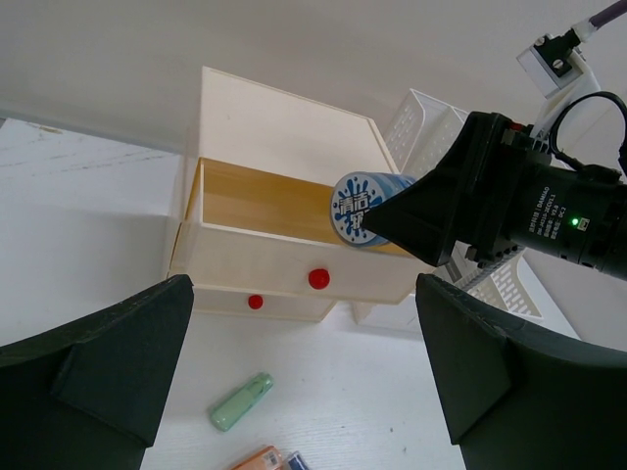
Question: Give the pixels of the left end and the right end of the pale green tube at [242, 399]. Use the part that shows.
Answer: [214, 425] and [270, 375]

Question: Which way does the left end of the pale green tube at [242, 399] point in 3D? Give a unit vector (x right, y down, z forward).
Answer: (-0.58, 0.32, -0.75)

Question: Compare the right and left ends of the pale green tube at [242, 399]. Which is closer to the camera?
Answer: Left

